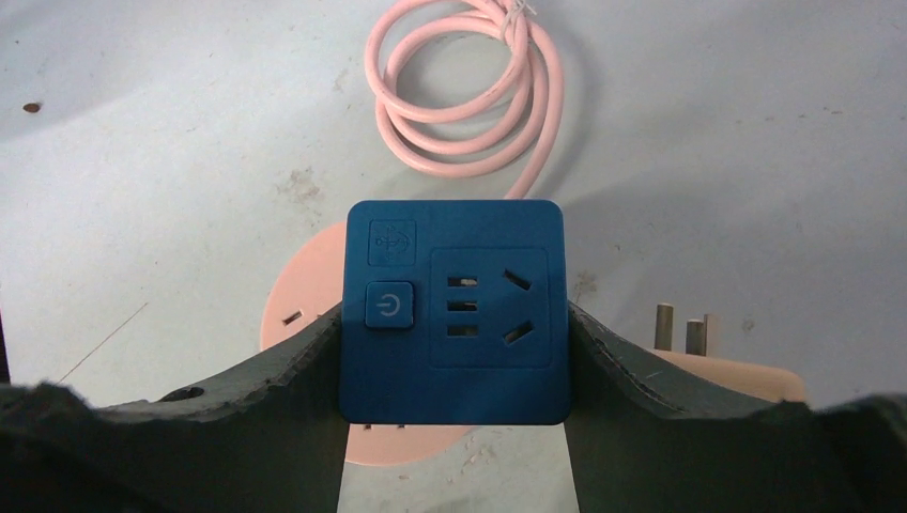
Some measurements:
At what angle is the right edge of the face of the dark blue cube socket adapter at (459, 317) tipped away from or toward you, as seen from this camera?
2° toward.
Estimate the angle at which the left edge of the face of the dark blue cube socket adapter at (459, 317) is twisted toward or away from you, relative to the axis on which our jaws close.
2° away.
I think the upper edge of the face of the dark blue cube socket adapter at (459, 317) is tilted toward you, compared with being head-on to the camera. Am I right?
No.
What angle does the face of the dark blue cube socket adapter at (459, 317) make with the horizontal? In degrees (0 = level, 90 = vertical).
3°.
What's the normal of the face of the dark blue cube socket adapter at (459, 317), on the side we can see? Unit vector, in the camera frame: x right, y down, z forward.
[-0.05, -0.27, -0.96]
